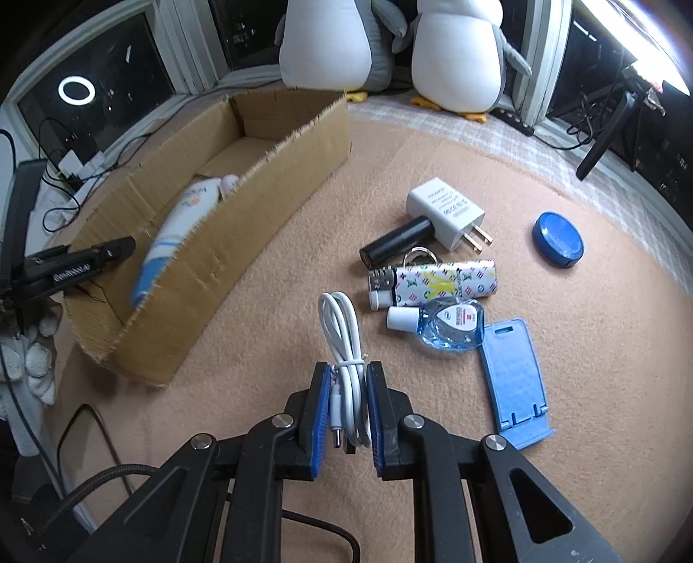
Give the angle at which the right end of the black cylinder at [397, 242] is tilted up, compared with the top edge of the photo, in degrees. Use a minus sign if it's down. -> 29
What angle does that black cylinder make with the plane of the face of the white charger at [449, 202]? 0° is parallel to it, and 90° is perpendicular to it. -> 1 degree
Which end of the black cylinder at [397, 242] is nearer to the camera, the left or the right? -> left
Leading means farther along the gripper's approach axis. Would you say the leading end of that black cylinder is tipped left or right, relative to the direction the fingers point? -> right
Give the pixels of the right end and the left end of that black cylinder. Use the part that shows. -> [431, 223] and [362, 261]
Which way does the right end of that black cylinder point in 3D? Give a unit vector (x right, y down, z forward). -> (0.84, -0.50, 0.20)
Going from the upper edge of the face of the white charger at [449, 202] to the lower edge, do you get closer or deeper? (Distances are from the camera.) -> closer
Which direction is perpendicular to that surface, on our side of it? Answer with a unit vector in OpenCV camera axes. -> (-0.10, -0.50, -0.86)
